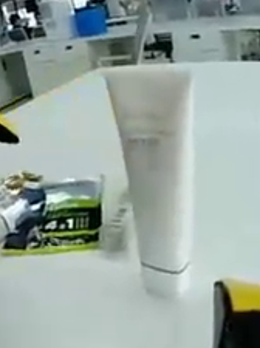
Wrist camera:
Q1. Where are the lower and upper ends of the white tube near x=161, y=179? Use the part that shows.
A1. x=168, y=296 and x=146, y=63

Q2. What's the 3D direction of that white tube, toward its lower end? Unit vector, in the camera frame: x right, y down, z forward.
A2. (0.13, 0.90, 0.42)

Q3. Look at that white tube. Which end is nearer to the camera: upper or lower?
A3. Upper.

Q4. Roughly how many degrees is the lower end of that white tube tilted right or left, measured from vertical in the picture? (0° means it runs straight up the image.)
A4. 5° right.

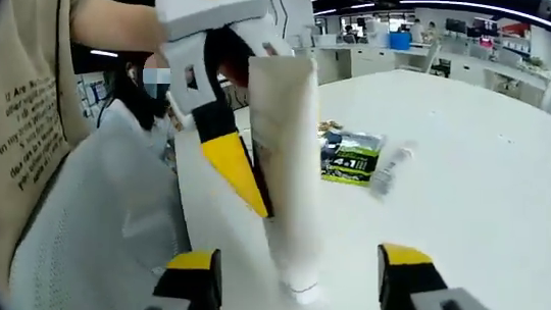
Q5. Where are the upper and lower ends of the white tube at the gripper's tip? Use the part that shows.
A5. x=278, y=55 and x=303, y=302

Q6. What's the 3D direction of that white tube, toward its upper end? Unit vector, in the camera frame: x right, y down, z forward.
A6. (-0.11, -0.92, -0.37)

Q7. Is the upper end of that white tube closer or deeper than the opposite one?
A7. Closer.

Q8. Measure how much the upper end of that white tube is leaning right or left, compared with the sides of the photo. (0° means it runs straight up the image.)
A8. 6° left.

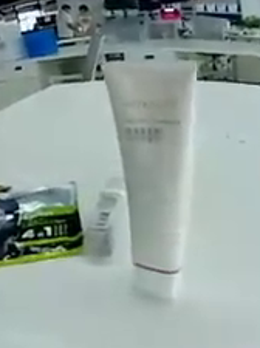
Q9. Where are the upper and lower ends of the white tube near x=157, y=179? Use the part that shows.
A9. x=149, y=61 and x=155, y=298

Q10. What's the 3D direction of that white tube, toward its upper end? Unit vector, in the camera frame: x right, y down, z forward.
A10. (-0.05, -0.92, -0.38)

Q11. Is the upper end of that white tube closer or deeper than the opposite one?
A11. Closer.

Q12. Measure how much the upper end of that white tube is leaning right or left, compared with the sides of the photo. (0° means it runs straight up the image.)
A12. 1° left.

